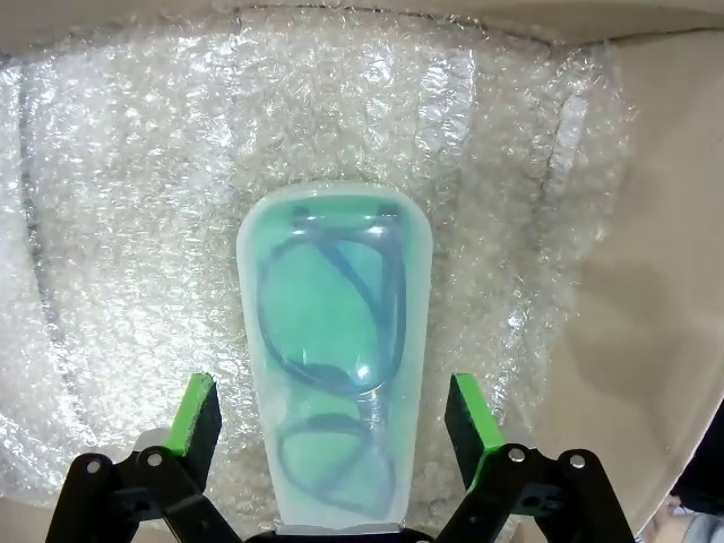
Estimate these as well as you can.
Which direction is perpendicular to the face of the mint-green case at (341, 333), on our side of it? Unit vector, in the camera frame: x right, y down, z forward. [0.03, 0.30, -0.95]
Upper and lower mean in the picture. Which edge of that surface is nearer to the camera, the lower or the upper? upper
